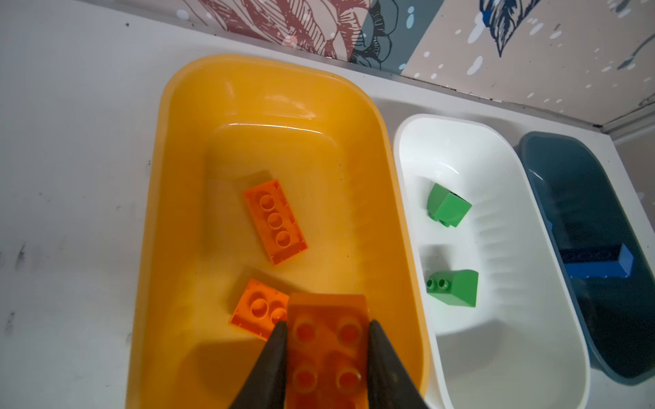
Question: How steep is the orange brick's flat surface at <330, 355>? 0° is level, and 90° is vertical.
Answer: 18 degrees

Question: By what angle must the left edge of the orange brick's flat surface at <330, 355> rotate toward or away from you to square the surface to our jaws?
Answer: 0 degrees

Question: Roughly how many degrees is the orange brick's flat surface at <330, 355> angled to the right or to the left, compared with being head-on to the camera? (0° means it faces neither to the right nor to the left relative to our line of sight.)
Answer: 1 degree right

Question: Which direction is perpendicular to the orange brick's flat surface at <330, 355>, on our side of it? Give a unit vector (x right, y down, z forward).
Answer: (0.01, -0.23, -0.97)

